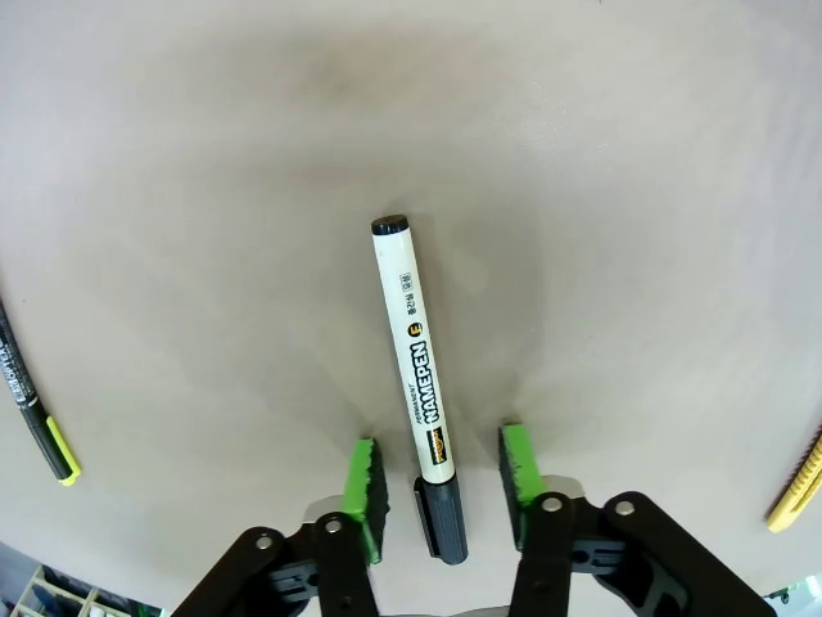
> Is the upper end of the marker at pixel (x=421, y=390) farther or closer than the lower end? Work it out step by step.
Ends: upper (x=390, y=216); lower (x=451, y=564)
Axis, lower to upper (right, down, forward): x=-0.16, y=-0.91, z=-0.38
Result: Closer
